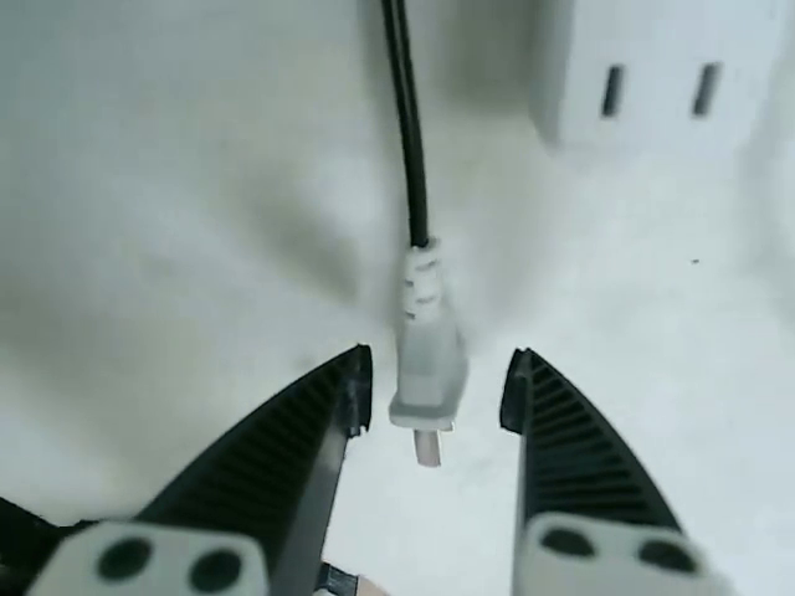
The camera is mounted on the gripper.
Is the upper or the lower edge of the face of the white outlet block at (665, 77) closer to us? the upper edge
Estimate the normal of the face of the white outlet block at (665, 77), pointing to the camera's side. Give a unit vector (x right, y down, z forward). (-0.07, 0.55, -0.83)
